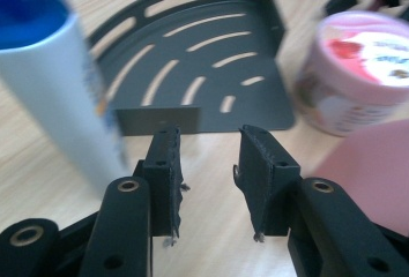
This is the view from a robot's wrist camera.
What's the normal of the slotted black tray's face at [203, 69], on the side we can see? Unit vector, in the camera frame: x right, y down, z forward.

x=0.07, y=-0.52, z=-0.85

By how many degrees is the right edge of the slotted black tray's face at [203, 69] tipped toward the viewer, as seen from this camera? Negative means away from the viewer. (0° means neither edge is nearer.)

-5

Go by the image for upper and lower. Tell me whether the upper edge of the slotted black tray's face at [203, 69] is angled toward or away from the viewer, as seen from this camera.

Away

